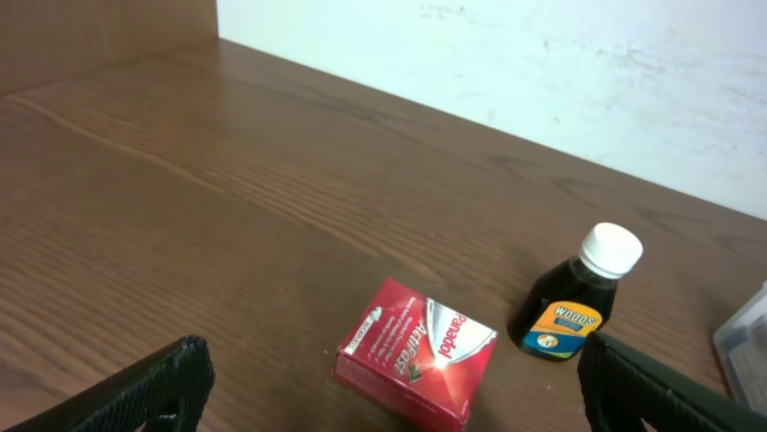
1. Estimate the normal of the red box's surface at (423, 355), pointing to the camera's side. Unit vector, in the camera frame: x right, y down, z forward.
(0.15, -0.73, -0.66)
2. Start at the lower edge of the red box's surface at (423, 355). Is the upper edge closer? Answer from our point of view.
No.
